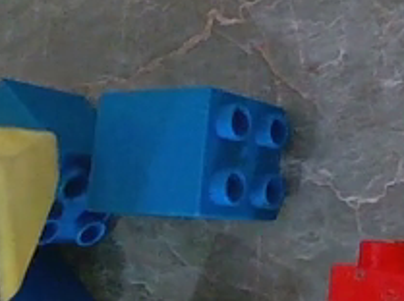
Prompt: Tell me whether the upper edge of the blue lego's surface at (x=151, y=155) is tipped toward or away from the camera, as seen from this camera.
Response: Away

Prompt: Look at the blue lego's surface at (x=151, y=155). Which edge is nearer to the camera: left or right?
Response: Right

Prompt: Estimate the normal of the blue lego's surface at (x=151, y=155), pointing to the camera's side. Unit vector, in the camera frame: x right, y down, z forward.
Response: (-0.66, -0.13, -0.74)

